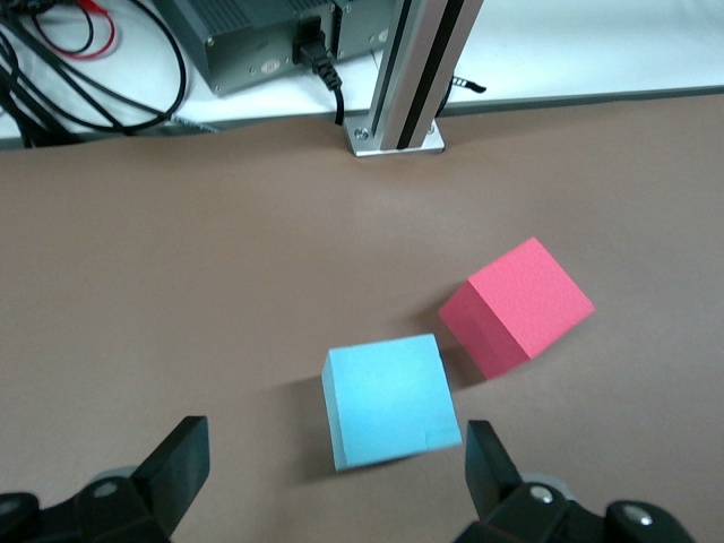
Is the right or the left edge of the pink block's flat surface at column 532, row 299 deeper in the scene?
the right edge
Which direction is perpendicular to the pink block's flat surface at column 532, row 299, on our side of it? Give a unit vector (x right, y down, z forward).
(0.14, -0.42, -0.90)
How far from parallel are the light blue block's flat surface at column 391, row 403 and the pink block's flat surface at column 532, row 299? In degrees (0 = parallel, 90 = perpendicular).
1°
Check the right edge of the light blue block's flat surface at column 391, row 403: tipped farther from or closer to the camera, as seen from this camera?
farther from the camera
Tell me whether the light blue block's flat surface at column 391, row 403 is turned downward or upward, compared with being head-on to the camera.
upward
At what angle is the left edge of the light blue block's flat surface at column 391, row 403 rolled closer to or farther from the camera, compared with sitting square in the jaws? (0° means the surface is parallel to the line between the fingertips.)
10° closer to the camera
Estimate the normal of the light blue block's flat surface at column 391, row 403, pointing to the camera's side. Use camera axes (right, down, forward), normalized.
(0.15, -0.42, -0.90)
